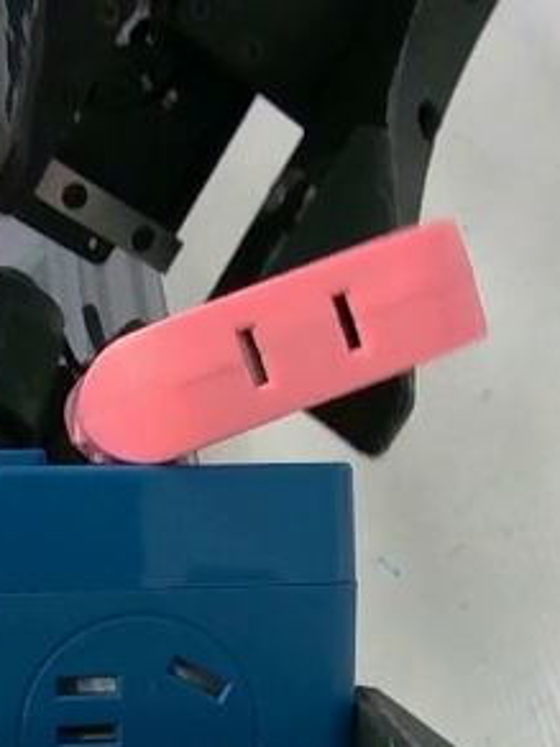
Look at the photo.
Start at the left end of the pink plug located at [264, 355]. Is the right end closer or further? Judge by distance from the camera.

further

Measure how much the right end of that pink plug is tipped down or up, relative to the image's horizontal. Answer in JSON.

{"direction": "up", "degrees": 21}

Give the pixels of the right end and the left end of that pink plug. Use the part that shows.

[474, 276] and [69, 428]

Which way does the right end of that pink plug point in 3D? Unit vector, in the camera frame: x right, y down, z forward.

(0.91, -0.33, 0.24)

